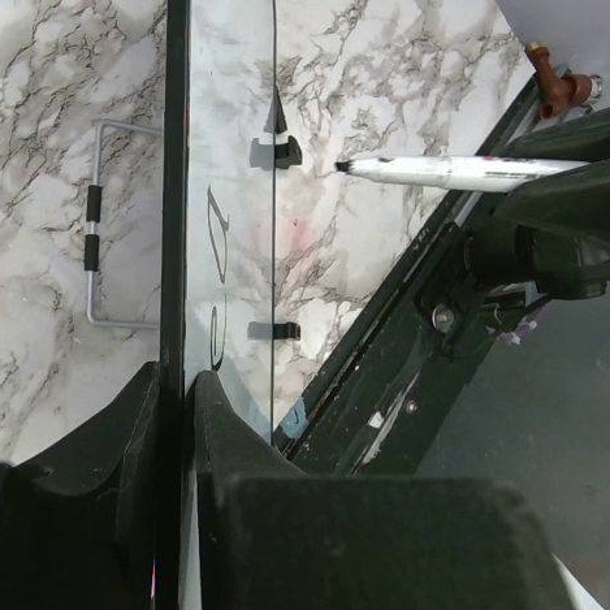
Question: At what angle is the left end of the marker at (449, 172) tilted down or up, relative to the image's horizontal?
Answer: up by 1 deg

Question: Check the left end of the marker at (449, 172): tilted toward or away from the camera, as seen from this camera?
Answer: toward the camera

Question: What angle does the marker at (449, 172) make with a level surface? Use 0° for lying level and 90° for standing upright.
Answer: 30 deg

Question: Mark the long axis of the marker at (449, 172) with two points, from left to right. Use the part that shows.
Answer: (335, 170) and (584, 173)

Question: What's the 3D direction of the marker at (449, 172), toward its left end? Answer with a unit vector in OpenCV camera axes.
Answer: x=-0.99, y=-0.03, z=-0.12

